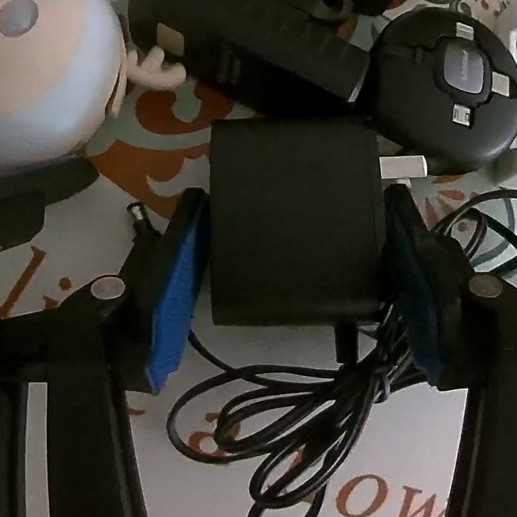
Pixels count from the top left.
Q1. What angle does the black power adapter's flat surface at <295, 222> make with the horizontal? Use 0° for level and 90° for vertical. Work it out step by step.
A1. Normal (right, down, forward): [-0.08, -0.06, -1.00]
Up: [0.09, -0.09, -0.99]
Result: 10 degrees

